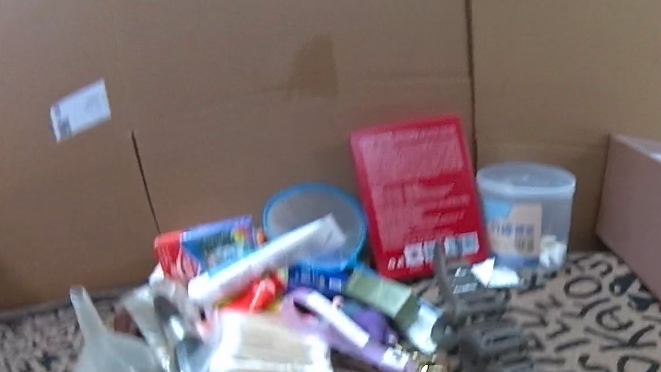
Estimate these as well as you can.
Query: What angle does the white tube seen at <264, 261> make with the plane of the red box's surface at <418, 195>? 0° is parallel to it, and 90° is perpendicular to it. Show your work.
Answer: Ends: right <339, 224>; left <191, 301>
Axis, left to right (right, down, forward): [0.90, -0.43, -0.05]
Other normal: [-0.05, -0.05, -1.00]
Result: 2°
